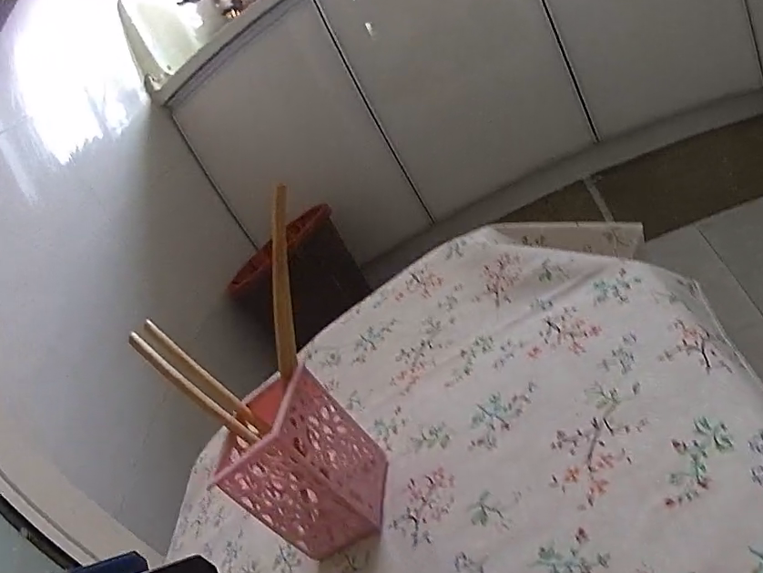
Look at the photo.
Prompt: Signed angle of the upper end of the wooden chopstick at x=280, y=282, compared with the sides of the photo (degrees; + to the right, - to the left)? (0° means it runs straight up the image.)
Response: -3

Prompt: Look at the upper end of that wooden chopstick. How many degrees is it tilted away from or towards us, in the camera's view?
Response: Away from us by 8°

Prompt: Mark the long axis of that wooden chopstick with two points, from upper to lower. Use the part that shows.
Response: x=280, y=182 and x=290, y=380

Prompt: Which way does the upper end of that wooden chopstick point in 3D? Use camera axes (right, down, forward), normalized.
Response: [-0.11, -0.99, 0.10]

